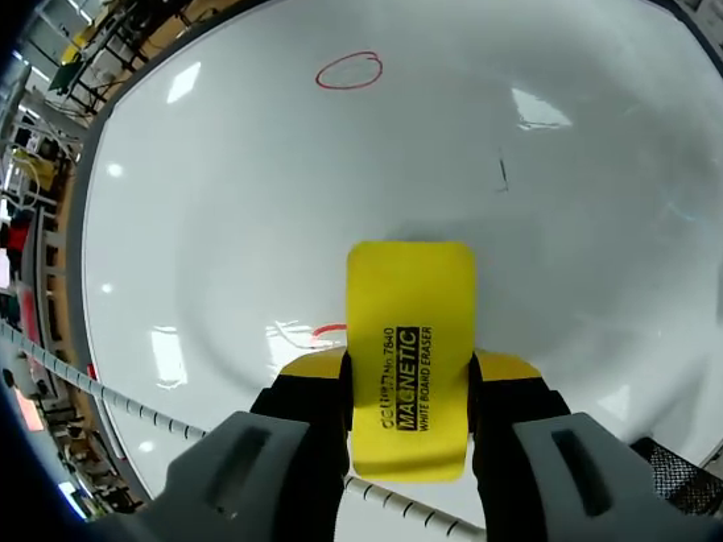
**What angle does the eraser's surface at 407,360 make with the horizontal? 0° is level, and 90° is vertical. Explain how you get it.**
Normal (right, down, forward): x=-0.15, y=-0.09, z=-0.99
Up: x=-0.22, y=-0.04, z=-0.97
Result: 5 deg.

